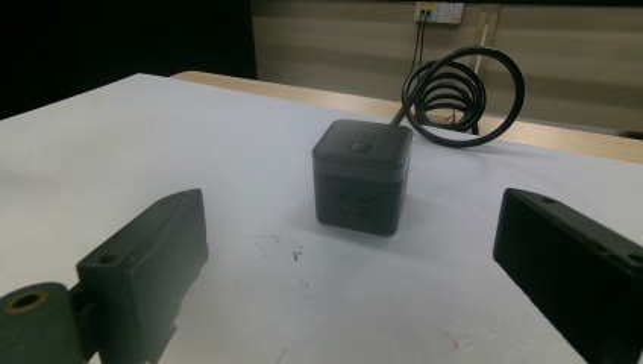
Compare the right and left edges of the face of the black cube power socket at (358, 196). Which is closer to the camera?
Right

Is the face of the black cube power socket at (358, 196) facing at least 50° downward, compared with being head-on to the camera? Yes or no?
No

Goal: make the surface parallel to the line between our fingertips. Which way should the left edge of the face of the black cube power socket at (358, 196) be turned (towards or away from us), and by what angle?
Turn it towards us by 19°

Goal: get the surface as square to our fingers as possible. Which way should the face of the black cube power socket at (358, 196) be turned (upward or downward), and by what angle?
Turn it up by 17°

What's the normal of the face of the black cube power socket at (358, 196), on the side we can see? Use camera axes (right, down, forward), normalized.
(-0.31, 0.54, -0.78)

